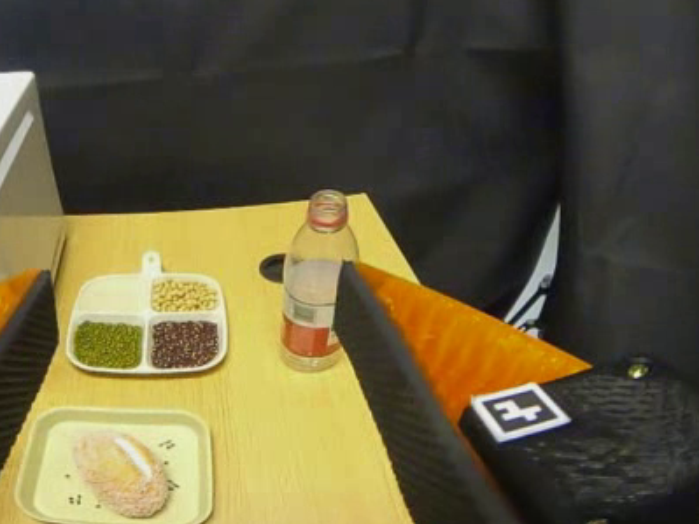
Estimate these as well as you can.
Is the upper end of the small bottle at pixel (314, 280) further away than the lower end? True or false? false
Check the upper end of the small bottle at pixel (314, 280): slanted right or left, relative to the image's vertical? right
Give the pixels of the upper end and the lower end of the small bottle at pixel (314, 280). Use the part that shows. (326, 189) and (298, 370)
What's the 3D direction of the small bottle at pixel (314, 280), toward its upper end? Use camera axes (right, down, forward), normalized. x=0.11, y=-0.81, z=-0.58
